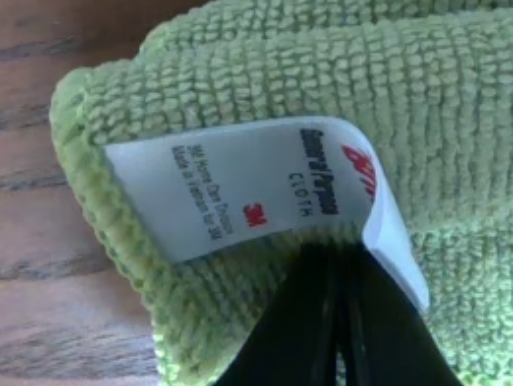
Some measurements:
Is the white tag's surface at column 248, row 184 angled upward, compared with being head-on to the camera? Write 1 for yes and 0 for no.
0

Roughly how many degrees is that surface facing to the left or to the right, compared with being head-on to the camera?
4° left

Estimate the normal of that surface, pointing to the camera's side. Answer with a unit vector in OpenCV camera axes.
x=-0.04, y=0.70, z=-0.71

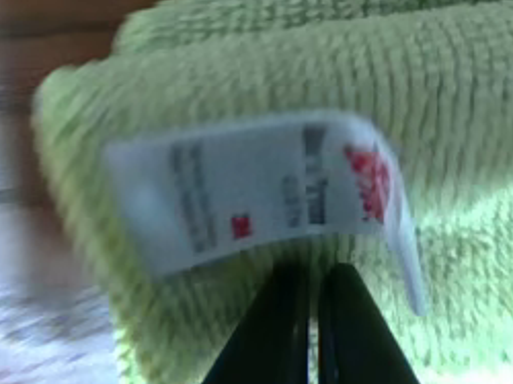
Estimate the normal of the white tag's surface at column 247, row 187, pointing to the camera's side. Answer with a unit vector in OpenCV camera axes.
x=0.02, y=0.57, z=-0.82

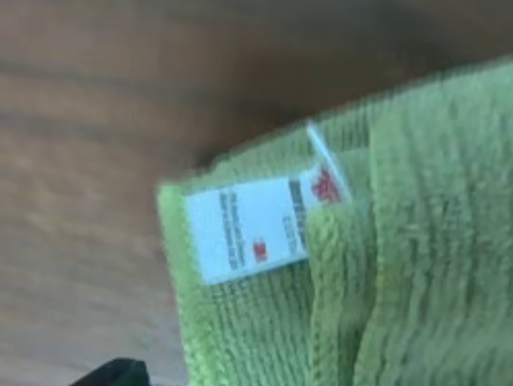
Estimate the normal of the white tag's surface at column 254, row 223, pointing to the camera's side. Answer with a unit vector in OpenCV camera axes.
x=-0.25, y=-0.05, z=-0.97

